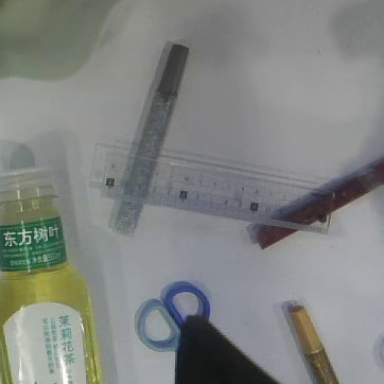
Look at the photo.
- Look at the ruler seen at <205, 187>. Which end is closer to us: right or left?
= The left end.
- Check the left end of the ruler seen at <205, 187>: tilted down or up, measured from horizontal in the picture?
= Up.
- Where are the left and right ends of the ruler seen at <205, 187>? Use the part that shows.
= <91, 168> and <332, 209>
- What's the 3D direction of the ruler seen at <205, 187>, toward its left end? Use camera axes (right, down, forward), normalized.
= (-0.92, -0.16, -0.35)
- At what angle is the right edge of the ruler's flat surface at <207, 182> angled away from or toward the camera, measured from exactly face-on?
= 22 deg away from the camera.
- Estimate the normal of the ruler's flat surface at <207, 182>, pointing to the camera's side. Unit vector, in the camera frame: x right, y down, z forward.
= (0.35, 0.01, -0.94)
